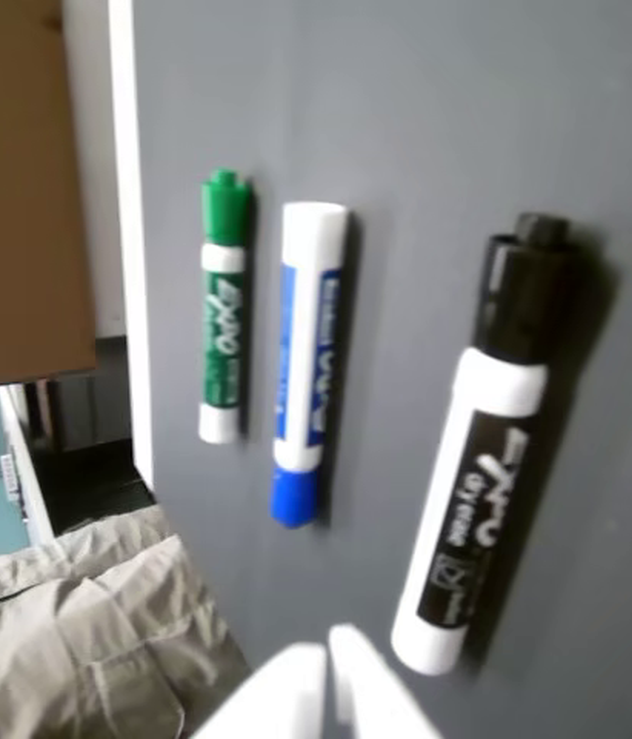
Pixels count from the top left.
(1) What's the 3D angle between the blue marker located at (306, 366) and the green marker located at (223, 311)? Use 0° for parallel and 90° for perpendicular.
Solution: 0°
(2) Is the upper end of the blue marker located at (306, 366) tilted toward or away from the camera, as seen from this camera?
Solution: toward the camera
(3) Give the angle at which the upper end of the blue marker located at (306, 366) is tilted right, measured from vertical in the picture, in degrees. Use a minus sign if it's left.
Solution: 5
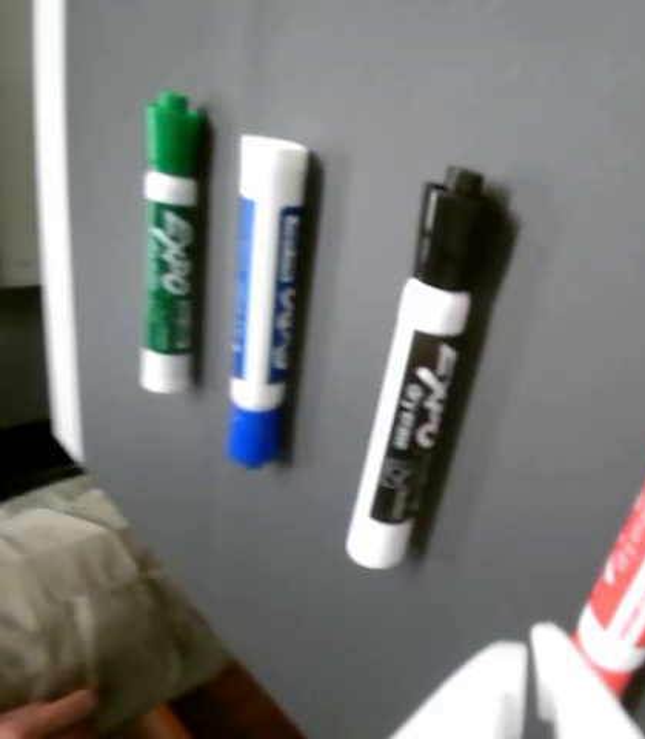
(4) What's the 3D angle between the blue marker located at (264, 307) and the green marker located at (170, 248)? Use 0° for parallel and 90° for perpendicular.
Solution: 1°
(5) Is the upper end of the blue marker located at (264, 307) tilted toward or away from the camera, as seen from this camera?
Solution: toward the camera
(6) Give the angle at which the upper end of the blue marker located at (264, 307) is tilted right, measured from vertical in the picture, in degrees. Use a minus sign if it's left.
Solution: 5
